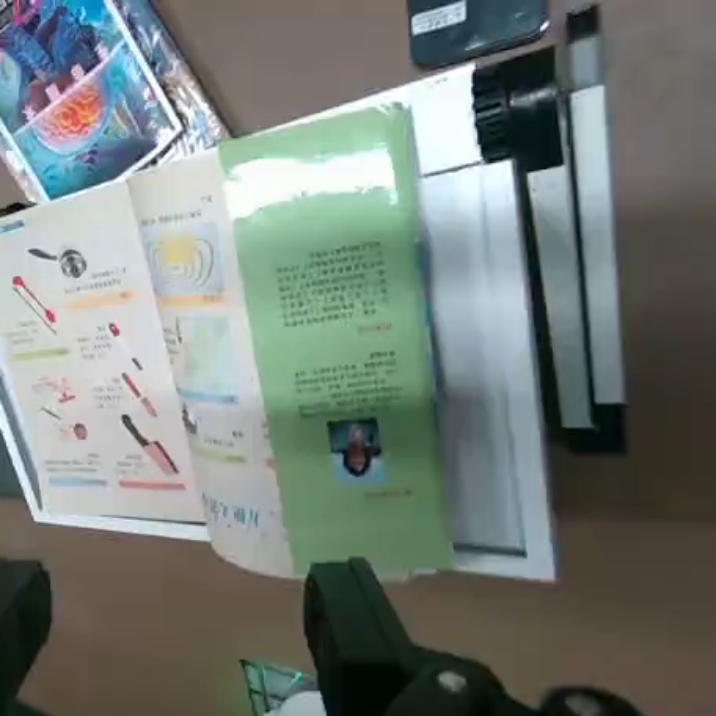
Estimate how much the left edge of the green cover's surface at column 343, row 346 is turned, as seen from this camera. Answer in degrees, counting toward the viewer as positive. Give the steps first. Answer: Normal (right, down, forward): x=-0.03, y=0.23, z=-0.97
Result: -3
